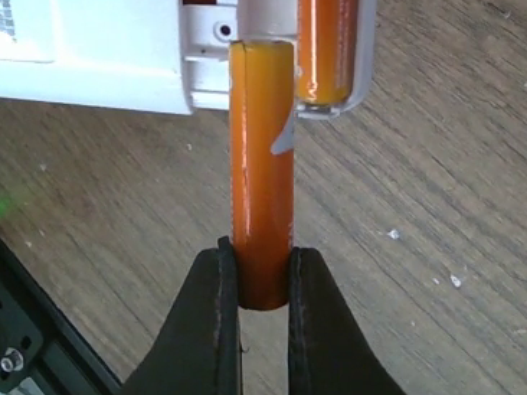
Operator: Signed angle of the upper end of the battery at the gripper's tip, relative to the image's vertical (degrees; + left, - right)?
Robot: 1
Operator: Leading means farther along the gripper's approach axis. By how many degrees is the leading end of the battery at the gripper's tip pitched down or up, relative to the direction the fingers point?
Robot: up by 74°
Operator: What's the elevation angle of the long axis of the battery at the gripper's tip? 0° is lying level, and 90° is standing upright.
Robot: 1°
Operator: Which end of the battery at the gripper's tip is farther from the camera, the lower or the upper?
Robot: the lower end
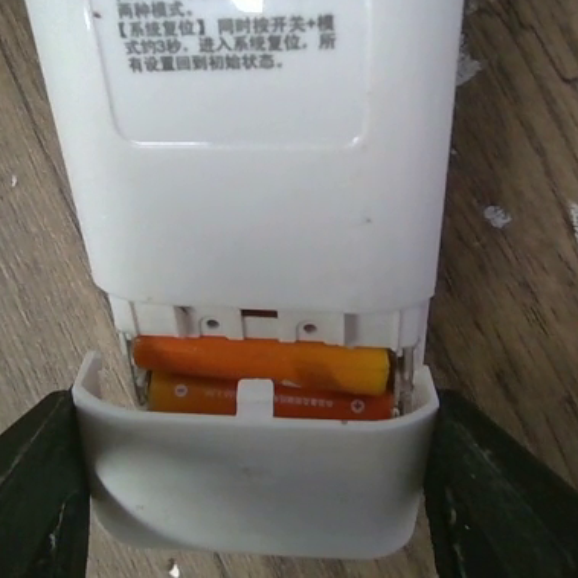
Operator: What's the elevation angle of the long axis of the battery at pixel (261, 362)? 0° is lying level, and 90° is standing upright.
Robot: 2°
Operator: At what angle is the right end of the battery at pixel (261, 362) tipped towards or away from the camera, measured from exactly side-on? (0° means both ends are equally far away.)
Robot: towards the camera by 5°
